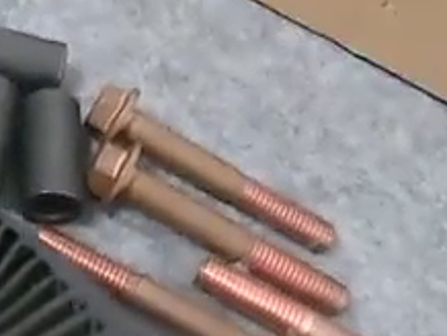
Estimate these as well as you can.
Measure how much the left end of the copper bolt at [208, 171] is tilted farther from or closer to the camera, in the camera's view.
Closer by 13 degrees
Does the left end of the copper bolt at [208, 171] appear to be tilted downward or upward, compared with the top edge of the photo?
Up
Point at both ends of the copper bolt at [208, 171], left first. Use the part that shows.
[94, 104] and [333, 245]
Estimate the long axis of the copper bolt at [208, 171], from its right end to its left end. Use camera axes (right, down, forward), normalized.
x=-0.83, y=-0.50, z=-0.23
